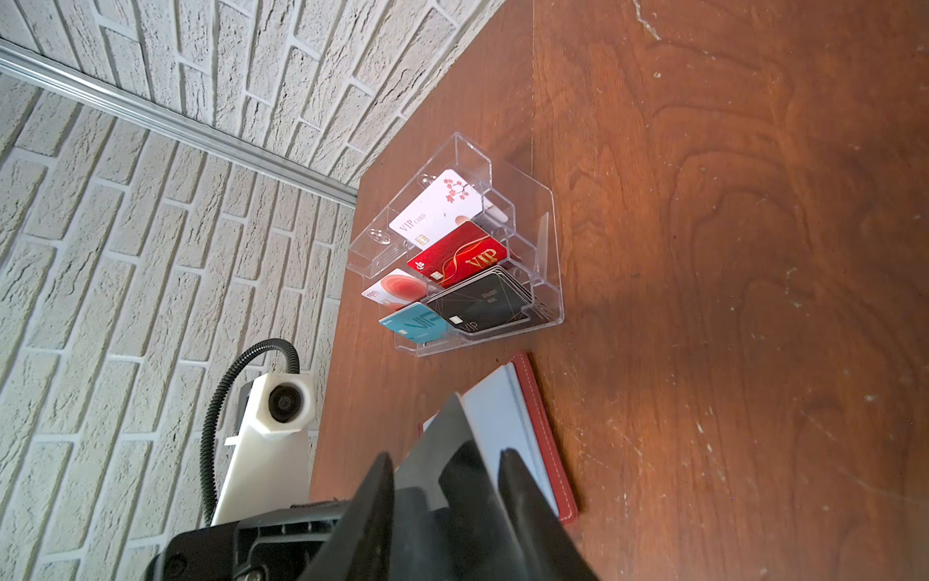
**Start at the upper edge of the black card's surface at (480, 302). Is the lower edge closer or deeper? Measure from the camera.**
Deeper.

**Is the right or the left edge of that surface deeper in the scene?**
Left.

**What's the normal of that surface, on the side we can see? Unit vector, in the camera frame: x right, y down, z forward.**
x=-0.31, y=0.78, z=-0.55

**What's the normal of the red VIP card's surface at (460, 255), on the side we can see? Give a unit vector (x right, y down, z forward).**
x=-0.21, y=0.85, z=-0.49

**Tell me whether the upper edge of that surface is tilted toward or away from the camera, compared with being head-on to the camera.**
Toward.

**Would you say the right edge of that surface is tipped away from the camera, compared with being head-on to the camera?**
No.

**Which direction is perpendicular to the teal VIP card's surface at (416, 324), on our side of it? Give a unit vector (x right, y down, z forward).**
x=-0.24, y=0.83, z=-0.50

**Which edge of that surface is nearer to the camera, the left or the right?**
Right.

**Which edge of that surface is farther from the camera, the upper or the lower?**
Lower.

